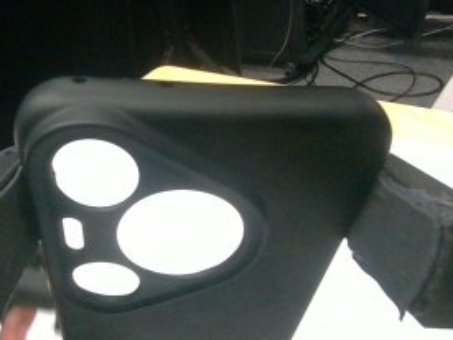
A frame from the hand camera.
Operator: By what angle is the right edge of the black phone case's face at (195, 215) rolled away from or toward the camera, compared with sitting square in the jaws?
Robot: 0°
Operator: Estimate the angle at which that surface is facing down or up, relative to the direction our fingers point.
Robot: down by 9°
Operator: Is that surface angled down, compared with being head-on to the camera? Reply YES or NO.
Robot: YES
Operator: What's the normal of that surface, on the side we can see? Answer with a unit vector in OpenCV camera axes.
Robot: [0.18, 0.52, -0.83]
